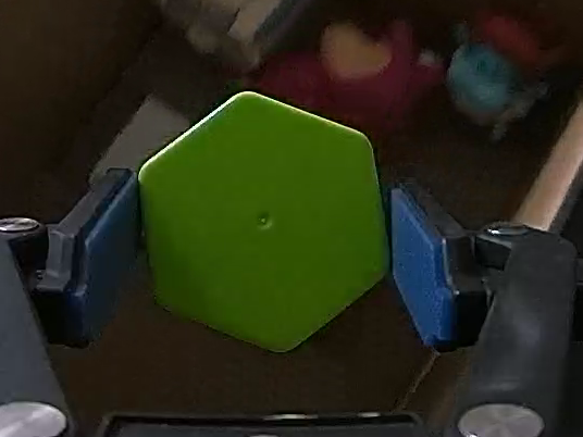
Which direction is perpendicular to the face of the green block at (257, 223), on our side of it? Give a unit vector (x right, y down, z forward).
x=0.02, y=0.01, z=-1.00
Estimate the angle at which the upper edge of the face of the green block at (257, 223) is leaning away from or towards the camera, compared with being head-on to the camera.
towards by 1 degree
